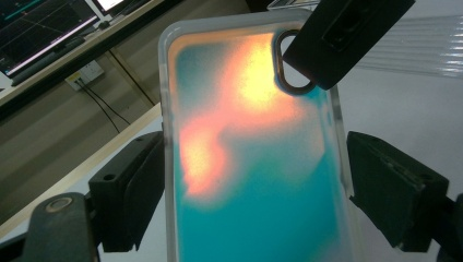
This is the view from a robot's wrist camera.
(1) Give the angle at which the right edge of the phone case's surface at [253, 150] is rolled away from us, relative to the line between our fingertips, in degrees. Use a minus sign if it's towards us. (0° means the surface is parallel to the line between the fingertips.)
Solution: -1
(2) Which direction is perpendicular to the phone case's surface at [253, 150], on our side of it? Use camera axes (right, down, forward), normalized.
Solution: (-0.02, -0.18, -0.98)
